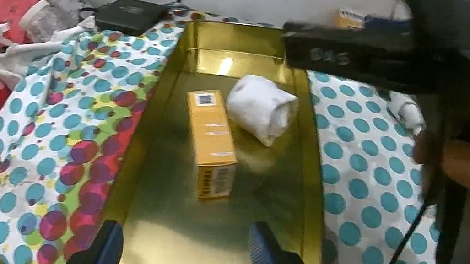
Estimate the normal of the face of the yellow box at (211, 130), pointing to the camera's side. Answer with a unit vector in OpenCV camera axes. x=0.09, y=-0.68, z=-0.73
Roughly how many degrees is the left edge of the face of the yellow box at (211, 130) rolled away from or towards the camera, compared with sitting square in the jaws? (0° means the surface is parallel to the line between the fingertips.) 4 deg away
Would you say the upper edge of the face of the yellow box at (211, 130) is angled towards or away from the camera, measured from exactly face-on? away
